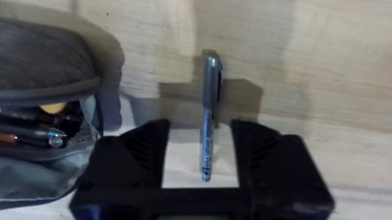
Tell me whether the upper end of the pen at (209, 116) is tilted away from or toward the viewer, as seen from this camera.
toward
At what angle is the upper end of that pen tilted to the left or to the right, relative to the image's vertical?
right by 3 degrees
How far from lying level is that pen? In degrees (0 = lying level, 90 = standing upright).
1 degree
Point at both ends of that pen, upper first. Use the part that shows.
(212, 53) and (205, 181)
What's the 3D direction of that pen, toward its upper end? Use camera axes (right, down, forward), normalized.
(0.01, -0.82, -0.57)
